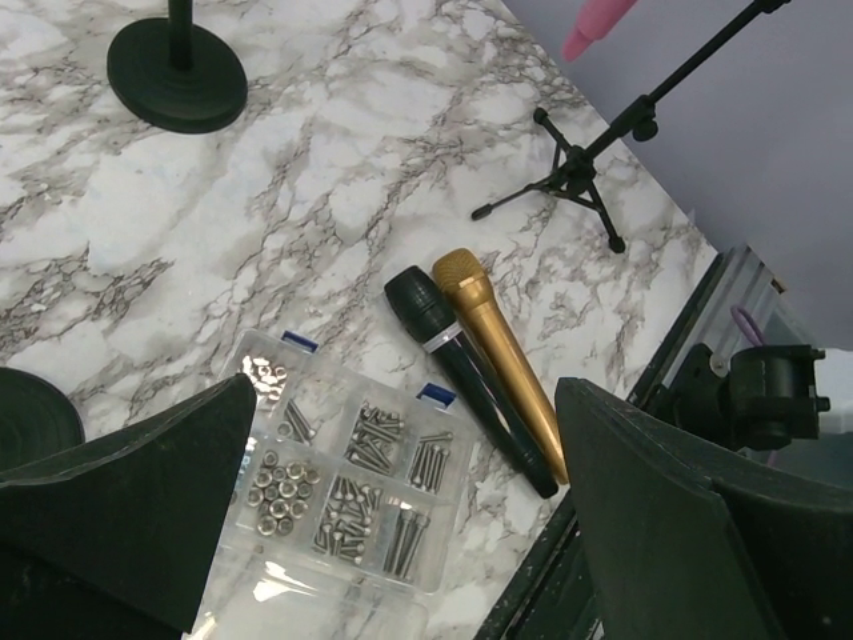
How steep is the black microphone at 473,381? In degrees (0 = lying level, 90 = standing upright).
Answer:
5°
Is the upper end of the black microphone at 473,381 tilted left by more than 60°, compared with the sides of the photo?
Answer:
no
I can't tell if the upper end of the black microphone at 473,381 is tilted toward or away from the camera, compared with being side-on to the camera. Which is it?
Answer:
toward
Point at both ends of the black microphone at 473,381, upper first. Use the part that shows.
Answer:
397,274 and 553,494
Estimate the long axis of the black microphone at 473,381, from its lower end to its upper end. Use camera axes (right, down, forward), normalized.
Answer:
[-0.58, -0.81, -0.07]
